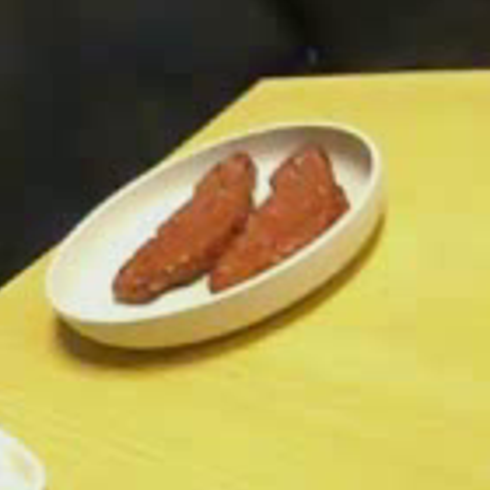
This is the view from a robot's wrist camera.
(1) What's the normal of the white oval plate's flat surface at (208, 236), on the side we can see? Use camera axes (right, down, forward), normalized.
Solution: [-0.35, -0.82, -0.45]
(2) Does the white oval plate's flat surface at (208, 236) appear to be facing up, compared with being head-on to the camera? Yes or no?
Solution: Yes
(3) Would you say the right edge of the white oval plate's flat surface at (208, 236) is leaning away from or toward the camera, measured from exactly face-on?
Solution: Toward
